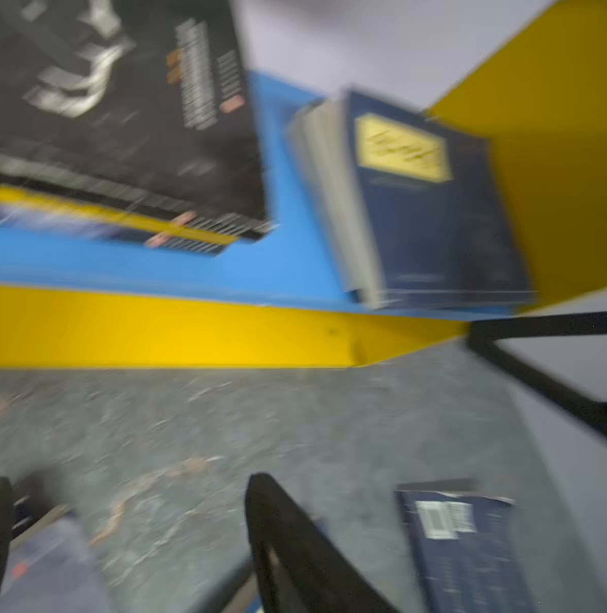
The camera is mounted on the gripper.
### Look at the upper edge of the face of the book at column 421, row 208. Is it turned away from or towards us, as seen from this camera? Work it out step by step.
Normal (right, down, forward): [0.74, -0.20, -0.65]
Result: away

